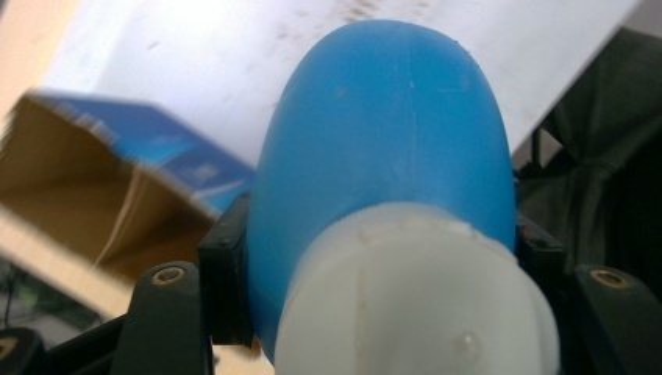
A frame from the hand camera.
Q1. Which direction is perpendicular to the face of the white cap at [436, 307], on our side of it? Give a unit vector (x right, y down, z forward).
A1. x=-0.02, y=-0.22, z=-0.98

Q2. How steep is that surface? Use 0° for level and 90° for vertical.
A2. 27°.

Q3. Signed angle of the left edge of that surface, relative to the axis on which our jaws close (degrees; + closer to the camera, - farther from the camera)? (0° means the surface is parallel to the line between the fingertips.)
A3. -1

